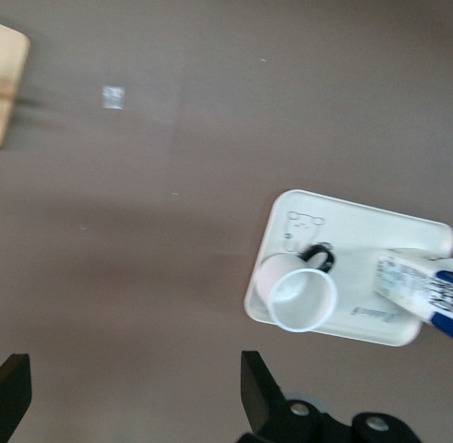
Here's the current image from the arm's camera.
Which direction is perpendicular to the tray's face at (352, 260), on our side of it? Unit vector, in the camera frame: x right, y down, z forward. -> (0.23, 0.22, -0.95)
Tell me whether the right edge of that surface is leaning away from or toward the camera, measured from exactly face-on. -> Away
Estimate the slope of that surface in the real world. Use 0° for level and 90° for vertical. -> 0°
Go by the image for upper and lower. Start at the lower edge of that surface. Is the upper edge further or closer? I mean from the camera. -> Closer
